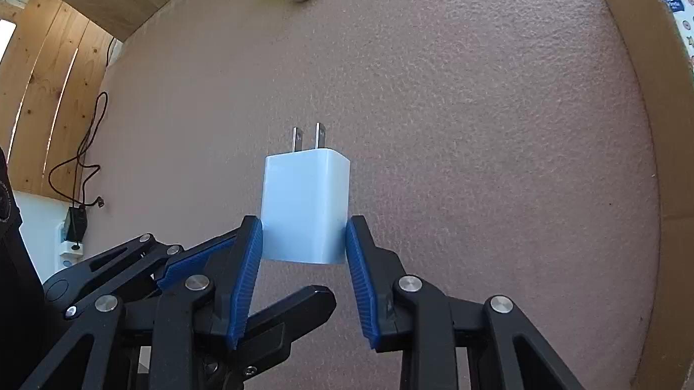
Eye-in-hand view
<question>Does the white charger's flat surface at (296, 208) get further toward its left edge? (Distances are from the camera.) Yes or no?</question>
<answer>Yes</answer>
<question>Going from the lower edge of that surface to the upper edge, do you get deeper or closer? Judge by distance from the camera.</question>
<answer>Deeper</answer>
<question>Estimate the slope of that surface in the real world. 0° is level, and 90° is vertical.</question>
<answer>8 deg</answer>
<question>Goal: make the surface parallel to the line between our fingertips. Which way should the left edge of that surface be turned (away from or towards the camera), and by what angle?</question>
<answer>Turn it towards the camera by 28 deg</answer>
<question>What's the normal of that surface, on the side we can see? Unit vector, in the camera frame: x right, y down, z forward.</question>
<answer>[-0.34, -0.18, -0.92]</answer>
